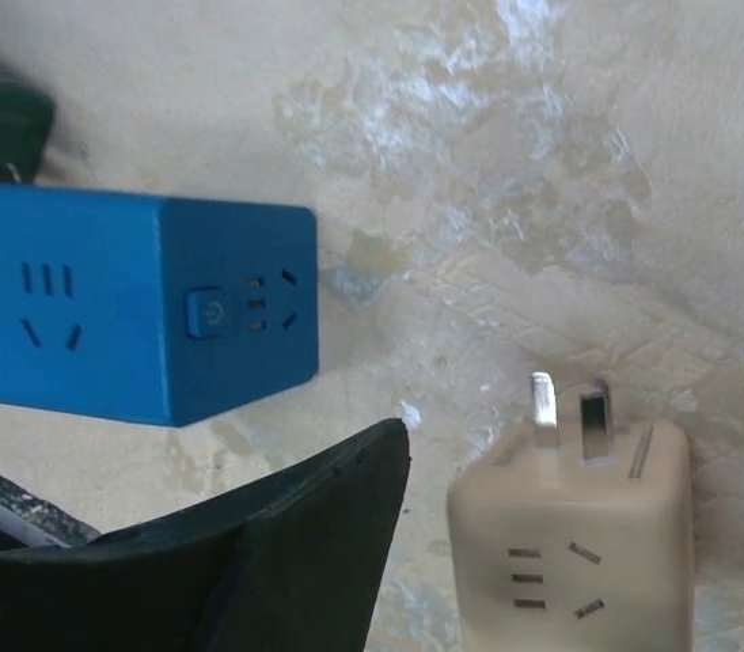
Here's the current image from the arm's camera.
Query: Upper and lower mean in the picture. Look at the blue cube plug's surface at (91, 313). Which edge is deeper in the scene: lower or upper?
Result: lower
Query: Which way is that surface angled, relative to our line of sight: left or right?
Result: left
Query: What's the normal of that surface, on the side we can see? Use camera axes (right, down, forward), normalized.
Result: (-0.52, 0.14, -0.84)
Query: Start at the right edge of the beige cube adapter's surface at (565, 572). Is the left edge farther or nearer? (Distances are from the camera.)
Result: farther
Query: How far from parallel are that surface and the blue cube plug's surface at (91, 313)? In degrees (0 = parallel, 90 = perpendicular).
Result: 1 degree
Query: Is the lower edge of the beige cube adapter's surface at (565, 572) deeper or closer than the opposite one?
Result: deeper
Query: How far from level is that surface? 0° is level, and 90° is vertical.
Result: 1 degree
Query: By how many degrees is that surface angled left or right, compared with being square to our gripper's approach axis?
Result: 14 degrees left
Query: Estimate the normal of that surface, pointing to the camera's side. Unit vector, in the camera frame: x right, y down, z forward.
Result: (-0.51, 0.14, -0.85)
